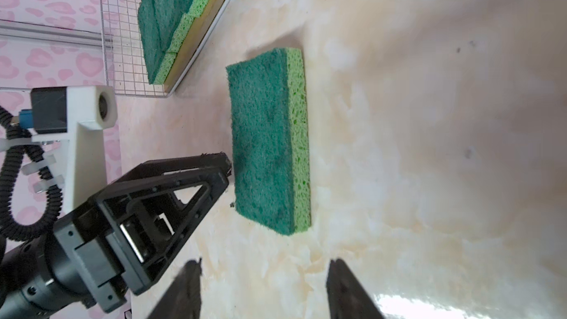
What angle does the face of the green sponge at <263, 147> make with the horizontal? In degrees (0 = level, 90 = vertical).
2 degrees.
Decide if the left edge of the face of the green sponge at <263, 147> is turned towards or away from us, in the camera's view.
Away.
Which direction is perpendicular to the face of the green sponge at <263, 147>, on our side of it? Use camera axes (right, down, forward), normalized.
(-0.73, 0.12, -0.67)
